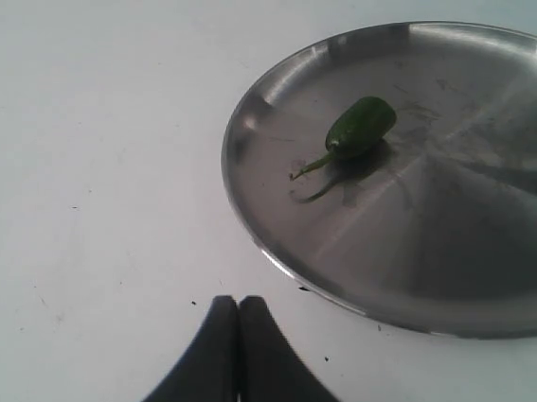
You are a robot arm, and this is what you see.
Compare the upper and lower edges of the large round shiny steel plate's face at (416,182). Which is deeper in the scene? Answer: the upper edge
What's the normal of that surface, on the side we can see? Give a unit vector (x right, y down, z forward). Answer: [-0.08, -0.65, -0.76]
